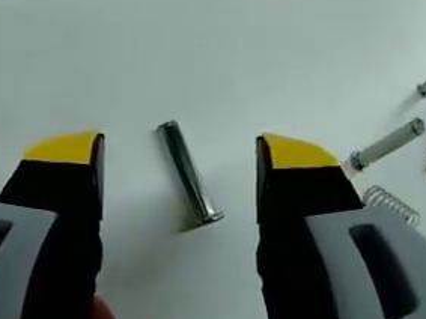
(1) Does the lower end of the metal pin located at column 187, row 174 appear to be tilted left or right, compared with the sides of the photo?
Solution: Right
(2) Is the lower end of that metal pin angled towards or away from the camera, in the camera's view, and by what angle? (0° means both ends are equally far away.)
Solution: Towards by 4 degrees
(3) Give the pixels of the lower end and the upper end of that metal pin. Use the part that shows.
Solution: column 209, row 224 and column 167, row 123
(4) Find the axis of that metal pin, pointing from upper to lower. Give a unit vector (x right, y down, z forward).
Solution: [0.38, 0.92, -0.09]
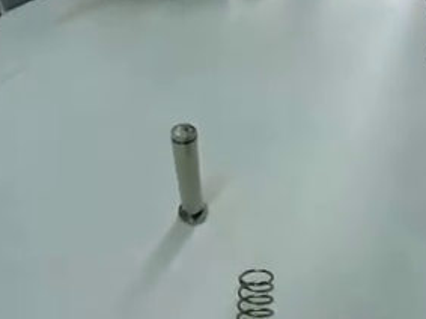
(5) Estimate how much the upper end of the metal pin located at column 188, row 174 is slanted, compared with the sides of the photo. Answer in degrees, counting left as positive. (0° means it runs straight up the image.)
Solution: 7
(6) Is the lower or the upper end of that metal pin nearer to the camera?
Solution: Upper
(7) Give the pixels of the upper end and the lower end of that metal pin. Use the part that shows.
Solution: column 182, row 123 and column 195, row 224
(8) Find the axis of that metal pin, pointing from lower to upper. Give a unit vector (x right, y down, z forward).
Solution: [-0.03, -0.74, -0.67]
